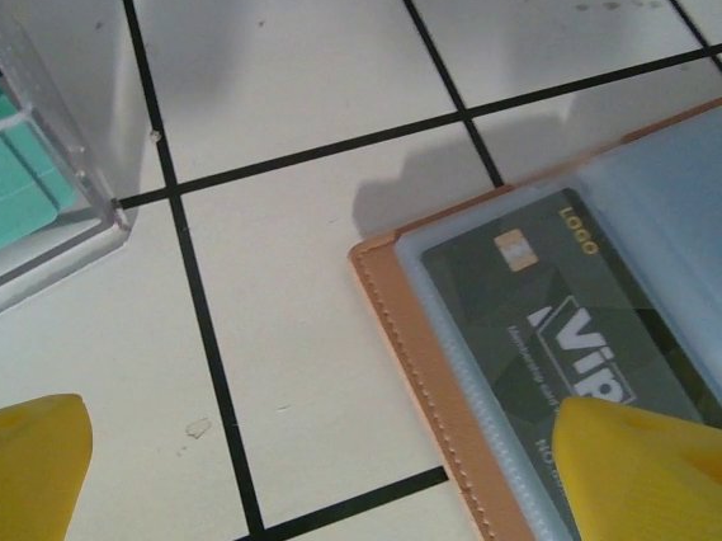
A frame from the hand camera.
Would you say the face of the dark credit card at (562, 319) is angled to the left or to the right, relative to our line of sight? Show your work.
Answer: Normal (right, down, forward): [0.12, -0.32, -0.94]
Result: Right
